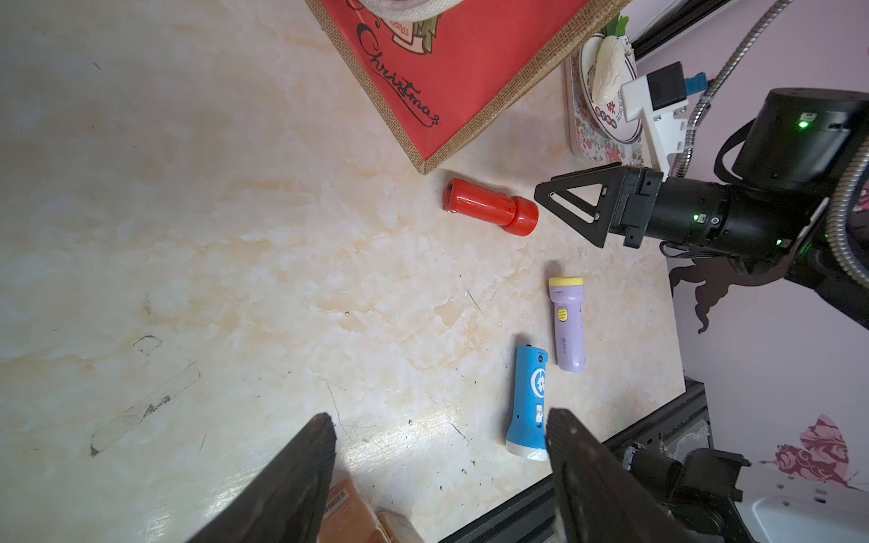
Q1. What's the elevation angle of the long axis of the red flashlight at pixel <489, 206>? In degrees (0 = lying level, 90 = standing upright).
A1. 4°

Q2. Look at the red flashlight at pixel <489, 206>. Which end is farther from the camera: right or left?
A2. The right end

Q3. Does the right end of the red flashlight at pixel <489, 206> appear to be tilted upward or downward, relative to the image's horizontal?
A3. Downward

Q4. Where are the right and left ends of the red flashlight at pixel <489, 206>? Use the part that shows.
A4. <536, 223> and <444, 191>

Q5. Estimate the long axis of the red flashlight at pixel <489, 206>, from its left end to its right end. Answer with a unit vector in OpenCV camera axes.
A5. x=0.89, y=0.18, z=0.42

